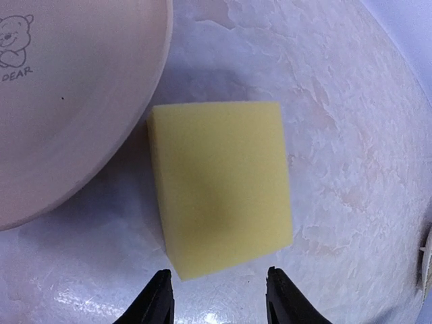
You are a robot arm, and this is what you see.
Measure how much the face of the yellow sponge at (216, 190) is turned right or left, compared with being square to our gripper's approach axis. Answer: Right by 27°
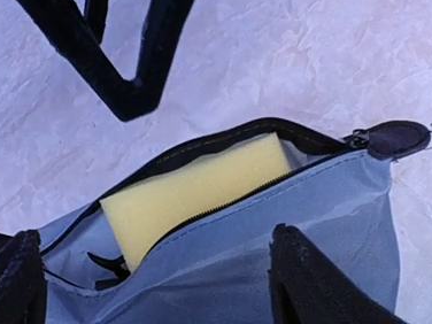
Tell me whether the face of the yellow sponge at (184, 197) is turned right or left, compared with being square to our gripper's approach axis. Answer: Left
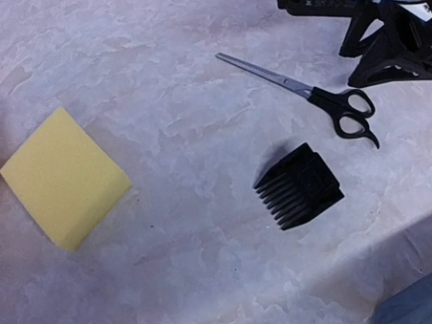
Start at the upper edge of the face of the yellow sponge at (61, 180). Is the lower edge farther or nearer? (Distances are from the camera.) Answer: Nearer
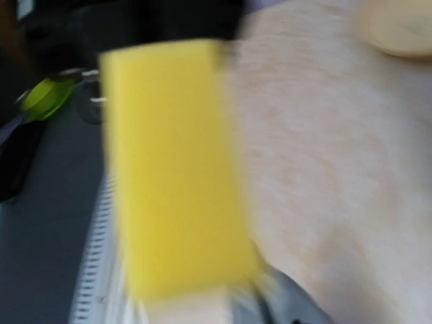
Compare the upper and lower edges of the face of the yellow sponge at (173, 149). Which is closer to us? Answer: The lower edge
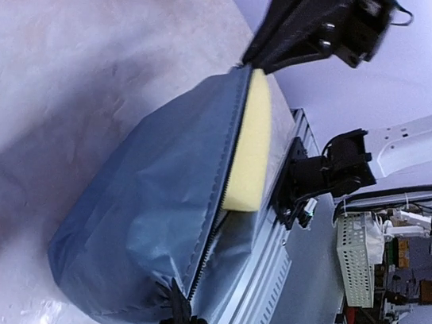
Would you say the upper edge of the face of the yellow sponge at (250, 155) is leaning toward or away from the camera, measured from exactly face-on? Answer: Away from the camera
